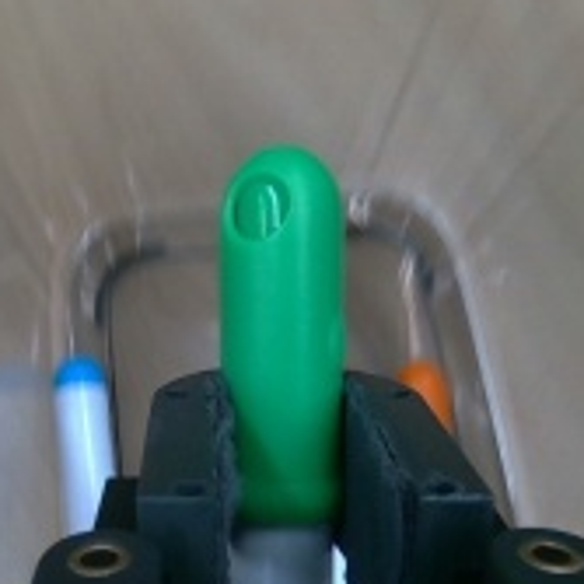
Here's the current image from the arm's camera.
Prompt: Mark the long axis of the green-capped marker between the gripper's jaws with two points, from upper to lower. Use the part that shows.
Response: [281, 148] and [291, 523]

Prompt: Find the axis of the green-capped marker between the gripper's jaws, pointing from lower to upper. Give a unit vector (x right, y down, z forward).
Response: x=-0.03, y=-0.98, z=0.18

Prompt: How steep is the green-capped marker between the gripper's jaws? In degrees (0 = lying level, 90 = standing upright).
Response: 11 degrees

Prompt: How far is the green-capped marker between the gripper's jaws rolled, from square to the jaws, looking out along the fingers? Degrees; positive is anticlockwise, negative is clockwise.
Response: 2

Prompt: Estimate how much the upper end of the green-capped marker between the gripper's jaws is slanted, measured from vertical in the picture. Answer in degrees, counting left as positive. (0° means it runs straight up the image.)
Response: 2

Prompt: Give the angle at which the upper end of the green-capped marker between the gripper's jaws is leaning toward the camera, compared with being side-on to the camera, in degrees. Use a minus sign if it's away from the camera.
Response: -7

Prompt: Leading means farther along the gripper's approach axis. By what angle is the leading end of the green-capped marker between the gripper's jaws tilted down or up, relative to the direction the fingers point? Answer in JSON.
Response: {"direction": "up", "degrees": 69}

